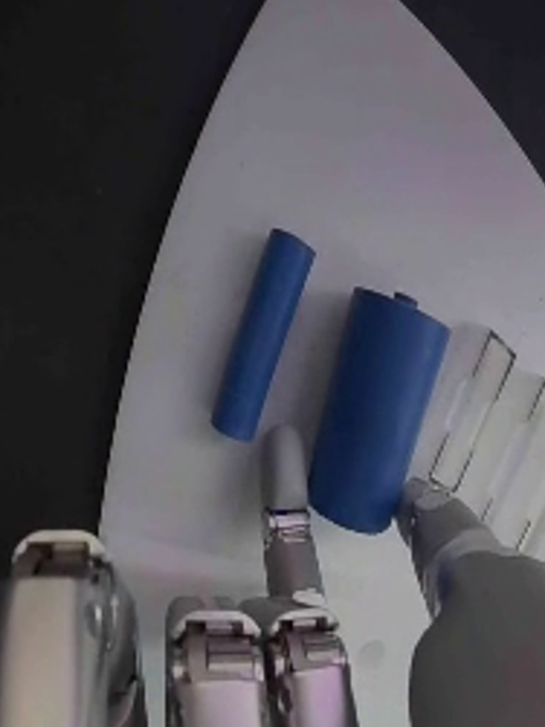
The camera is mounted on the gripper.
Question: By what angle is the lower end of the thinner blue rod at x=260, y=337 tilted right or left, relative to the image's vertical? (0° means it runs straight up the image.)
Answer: left by 19 degrees

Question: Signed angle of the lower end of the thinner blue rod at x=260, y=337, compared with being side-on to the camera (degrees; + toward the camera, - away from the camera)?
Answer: -2

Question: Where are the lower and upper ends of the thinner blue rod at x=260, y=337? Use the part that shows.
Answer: x=229, y=437 and x=296, y=237

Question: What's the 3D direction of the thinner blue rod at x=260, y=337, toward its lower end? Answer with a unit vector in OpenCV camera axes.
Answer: x=-0.38, y=0.92, z=0.08

